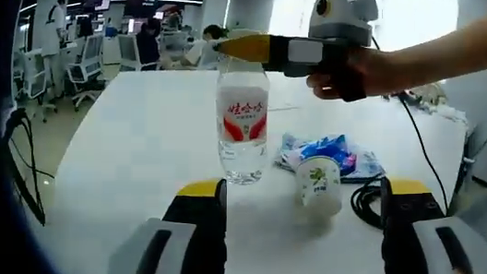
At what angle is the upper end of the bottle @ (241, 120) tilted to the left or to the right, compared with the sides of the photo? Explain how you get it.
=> Ends: upper (244, 57); lower (242, 184)
Result: To the right by 1 degree
